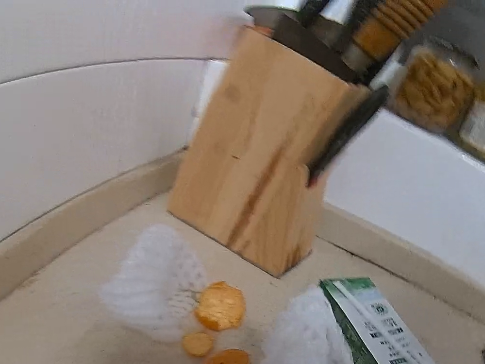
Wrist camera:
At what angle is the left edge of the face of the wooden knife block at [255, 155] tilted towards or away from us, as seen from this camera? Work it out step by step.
Normal (right, down, forward): x=-0.57, y=0.20, z=-0.79
Result: Away by 34 degrees.

